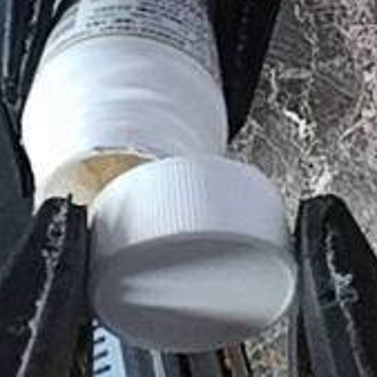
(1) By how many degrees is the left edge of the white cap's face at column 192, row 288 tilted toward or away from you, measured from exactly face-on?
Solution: 4 degrees toward
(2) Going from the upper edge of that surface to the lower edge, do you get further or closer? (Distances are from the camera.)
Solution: further
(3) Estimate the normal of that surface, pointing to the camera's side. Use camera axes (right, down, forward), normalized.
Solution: [0.04, 0.66, -0.75]
